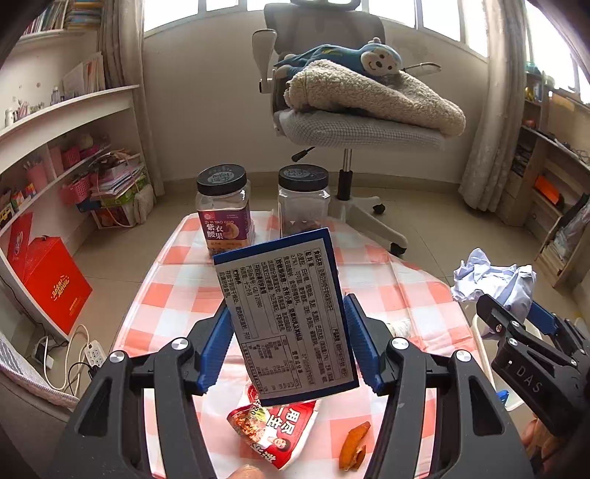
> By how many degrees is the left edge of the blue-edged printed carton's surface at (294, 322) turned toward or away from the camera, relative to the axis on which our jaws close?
3° away from the camera.
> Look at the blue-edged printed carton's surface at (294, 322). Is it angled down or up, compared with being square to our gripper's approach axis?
Up.
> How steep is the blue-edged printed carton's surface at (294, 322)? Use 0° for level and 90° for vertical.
47°.
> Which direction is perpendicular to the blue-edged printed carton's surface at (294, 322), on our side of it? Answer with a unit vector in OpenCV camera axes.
x=-0.02, y=-0.07, z=-1.00
